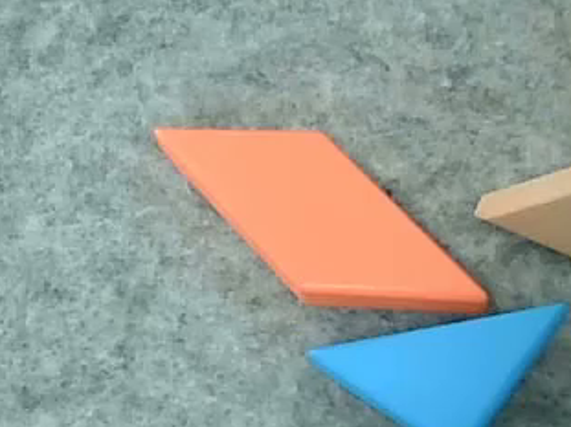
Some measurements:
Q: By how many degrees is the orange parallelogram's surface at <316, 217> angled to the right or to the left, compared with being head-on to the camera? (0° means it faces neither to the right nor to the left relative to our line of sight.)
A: To the left by 7°.
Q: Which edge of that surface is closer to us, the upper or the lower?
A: The lower edge.
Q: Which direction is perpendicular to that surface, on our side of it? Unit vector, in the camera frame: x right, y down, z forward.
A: (-0.15, -0.46, -0.87)
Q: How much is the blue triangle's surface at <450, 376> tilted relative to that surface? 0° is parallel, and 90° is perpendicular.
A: 1°.
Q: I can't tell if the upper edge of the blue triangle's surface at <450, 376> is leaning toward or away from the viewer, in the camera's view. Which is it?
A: Away from the viewer.
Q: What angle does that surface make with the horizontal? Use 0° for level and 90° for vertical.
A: 1°.
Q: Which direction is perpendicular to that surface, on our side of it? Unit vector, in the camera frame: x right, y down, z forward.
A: (-0.16, -0.45, -0.88)
